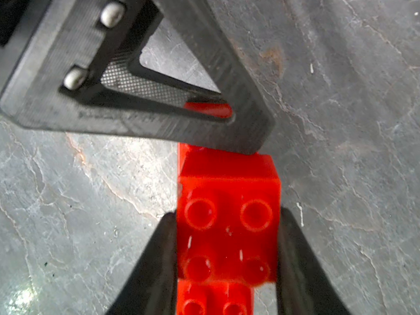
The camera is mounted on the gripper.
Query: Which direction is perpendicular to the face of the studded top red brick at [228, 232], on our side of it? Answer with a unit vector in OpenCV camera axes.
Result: [-0.03, 0.23, -0.97]
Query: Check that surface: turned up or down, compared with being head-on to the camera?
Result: Down
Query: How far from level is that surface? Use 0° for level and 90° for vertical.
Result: 9 degrees
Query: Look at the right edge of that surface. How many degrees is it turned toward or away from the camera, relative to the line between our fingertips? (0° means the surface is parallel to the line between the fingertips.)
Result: Away from the camera by 2 degrees
